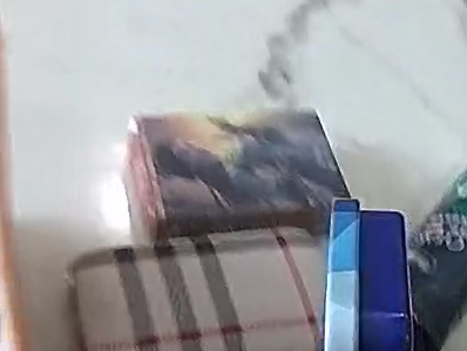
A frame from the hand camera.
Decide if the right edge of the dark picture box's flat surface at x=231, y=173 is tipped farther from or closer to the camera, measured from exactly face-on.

farther from the camera

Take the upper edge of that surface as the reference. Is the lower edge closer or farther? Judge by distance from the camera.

closer

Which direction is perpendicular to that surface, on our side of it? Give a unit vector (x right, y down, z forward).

(0.22, -0.64, -0.74)

